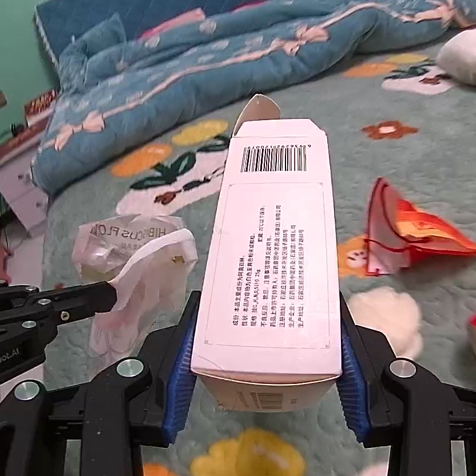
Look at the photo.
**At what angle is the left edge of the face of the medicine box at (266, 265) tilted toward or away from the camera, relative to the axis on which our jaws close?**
6° away.

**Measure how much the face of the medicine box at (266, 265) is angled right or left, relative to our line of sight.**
5° left.

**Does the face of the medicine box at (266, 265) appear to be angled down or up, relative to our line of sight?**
Up.

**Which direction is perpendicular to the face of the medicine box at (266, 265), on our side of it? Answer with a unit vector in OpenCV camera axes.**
[-0.14, -0.58, -0.80]

